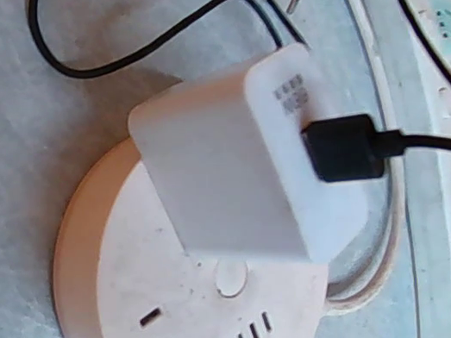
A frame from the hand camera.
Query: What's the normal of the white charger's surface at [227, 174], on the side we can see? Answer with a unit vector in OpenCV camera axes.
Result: (-0.62, 0.45, -0.65)
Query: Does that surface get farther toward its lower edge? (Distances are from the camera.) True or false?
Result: True.
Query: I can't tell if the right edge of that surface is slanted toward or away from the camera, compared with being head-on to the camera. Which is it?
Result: Toward the camera.
